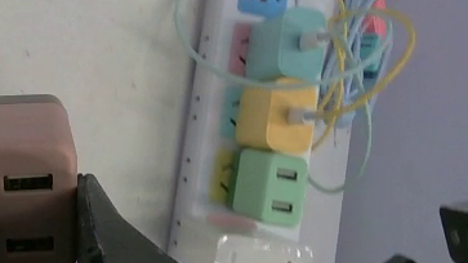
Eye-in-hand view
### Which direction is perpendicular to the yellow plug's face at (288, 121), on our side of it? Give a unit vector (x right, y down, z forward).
x=0.50, y=0.05, z=-0.87

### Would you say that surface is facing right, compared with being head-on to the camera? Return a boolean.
True

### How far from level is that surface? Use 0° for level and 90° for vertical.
38°.

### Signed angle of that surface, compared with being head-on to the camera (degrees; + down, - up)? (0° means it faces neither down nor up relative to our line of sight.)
2

